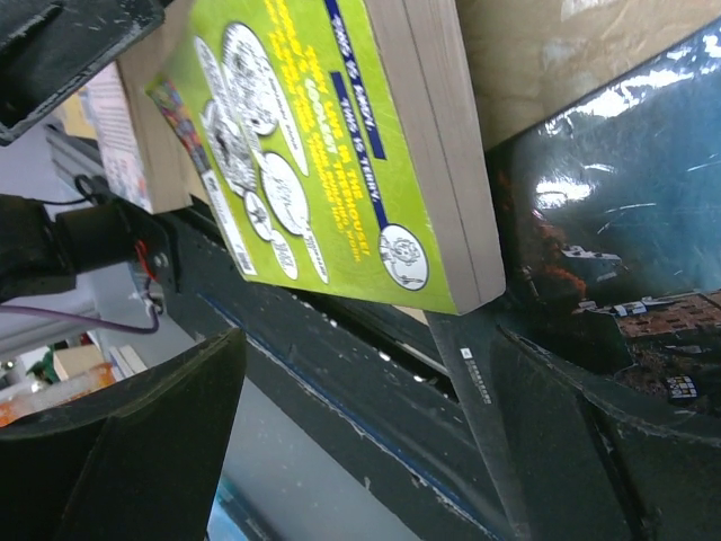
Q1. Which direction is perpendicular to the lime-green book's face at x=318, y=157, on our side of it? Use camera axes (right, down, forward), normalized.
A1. x=-0.77, y=0.42, z=-0.48

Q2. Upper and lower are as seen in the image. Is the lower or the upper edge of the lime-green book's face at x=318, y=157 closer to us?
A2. The upper edge.

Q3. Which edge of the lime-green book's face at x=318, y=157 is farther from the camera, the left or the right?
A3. The left edge.

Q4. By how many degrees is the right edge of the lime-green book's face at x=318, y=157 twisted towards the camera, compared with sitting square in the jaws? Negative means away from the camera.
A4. 49

